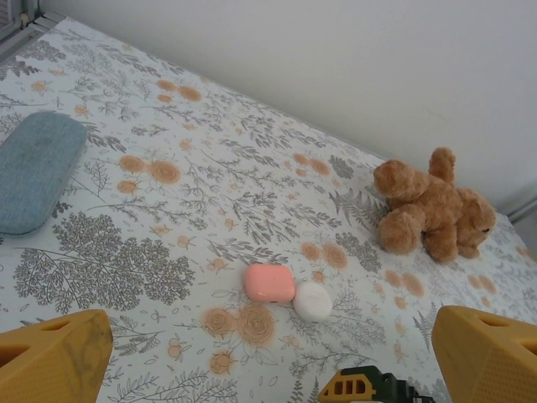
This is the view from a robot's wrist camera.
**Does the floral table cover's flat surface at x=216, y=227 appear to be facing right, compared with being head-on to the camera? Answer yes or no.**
yes

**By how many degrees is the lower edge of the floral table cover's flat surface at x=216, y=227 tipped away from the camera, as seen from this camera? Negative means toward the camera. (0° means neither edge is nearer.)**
-37

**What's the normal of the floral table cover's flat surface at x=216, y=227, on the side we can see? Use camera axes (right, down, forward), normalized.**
[0.45, -0.62, -0.65]

